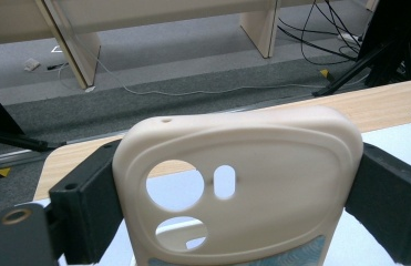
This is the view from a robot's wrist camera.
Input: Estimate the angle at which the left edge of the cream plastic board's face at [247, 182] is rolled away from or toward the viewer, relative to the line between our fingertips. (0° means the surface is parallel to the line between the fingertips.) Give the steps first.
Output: Normal (right, down, forward): x=0.05, y=0.38, z=-0.92
Line between the fingertips: x=1.00, y=0.00, z=-0.04
Result: 5 degrees toward the viewer
